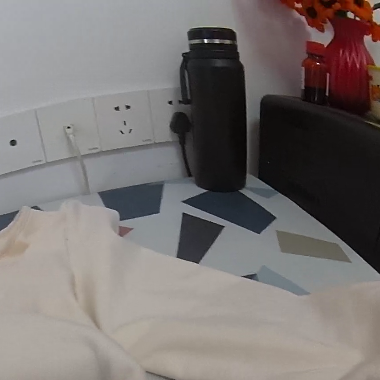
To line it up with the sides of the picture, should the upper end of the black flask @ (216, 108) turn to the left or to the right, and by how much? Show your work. Ends: upper (205, 27); lower (222, 191)
Result: turn it 6° right
